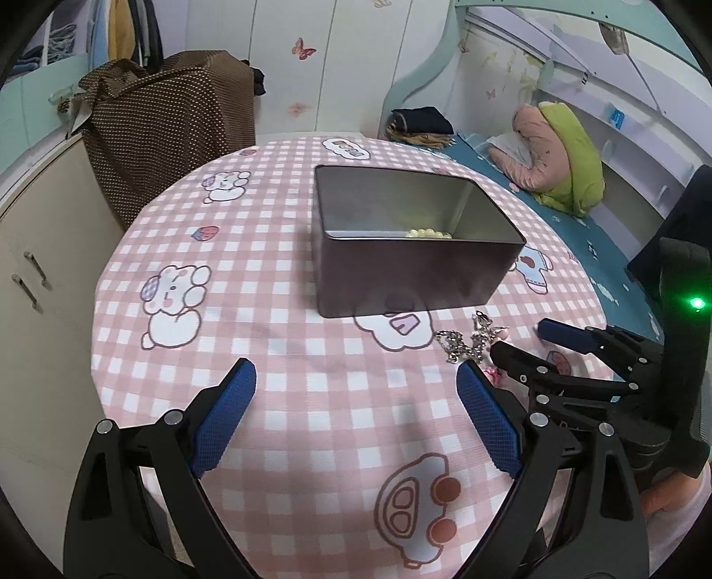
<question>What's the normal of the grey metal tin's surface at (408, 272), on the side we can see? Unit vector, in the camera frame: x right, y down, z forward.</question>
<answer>(0.17, 0.76, -0.63)</answer>
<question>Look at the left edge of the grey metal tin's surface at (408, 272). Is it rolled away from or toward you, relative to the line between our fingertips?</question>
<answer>Toward.</answer>
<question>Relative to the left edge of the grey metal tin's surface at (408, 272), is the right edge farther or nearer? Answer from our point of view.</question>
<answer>Farther.</answer>
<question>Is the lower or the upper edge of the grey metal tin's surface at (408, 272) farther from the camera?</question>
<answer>The lower edge.</answer>
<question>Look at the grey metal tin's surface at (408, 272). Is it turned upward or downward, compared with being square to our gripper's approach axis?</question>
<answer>Down.</answer>
